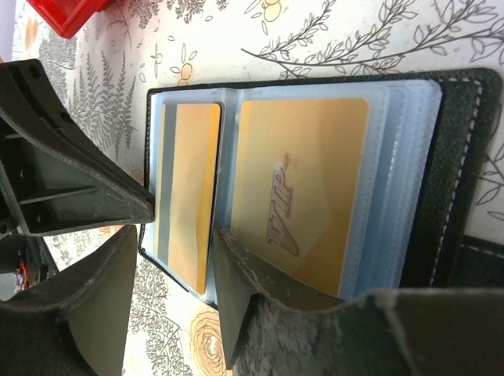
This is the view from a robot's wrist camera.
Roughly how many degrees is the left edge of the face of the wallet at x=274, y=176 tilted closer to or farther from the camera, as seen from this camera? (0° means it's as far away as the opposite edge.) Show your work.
Normal (right, down, forward): [-0.66, 0.04, -0.75]
Result: Farther by 38 degrees
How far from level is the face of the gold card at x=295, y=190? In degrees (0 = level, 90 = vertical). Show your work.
Normal (right, down, forward): [-0.67, 0.03, -0.74]
Up: [-0.66, -0.01, -0.75]
Result: 2 degrees
